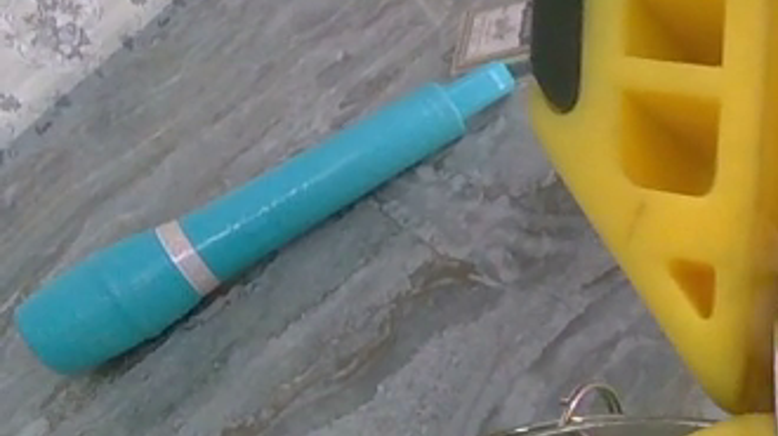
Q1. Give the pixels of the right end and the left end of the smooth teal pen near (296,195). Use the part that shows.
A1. (508,70) and (32,350)

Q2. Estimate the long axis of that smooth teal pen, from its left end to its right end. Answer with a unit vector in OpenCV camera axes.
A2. [0.83, -0.55, 0.11]

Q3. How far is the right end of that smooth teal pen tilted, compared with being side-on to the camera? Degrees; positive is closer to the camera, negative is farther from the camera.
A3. -3

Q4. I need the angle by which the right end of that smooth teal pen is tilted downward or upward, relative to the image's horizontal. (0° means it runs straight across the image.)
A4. Up by 31 deg.

